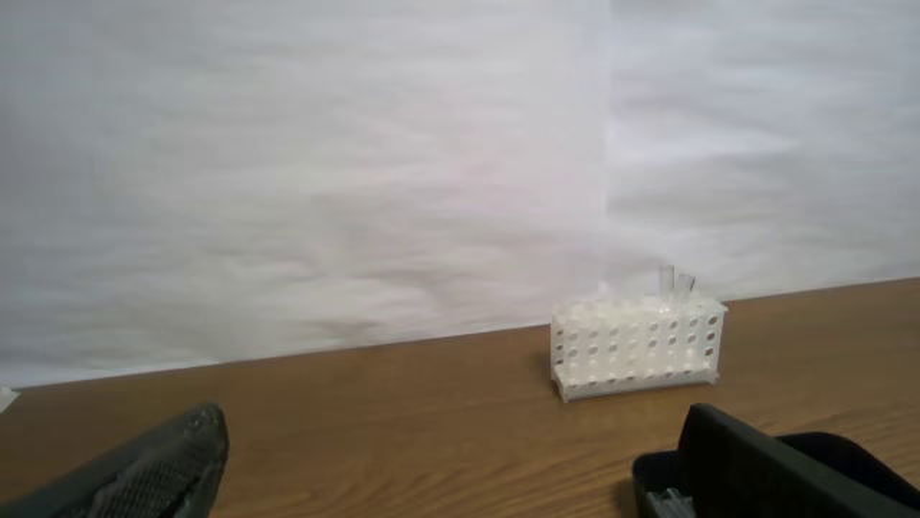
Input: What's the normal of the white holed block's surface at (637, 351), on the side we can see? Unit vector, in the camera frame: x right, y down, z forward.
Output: (0.09, 0.29, -0.95)
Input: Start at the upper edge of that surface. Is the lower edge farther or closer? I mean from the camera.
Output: Farther.
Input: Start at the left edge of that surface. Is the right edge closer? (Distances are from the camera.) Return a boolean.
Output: False
